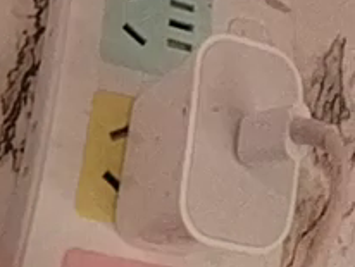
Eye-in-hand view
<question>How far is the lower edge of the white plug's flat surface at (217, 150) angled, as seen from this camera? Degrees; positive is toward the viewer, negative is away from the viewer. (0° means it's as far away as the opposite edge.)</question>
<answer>11</answer>
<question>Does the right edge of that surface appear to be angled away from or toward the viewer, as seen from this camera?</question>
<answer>away from the viewer</answer>
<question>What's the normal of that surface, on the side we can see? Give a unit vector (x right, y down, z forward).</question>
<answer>[0.40, -0.20, -0.89]</answer>
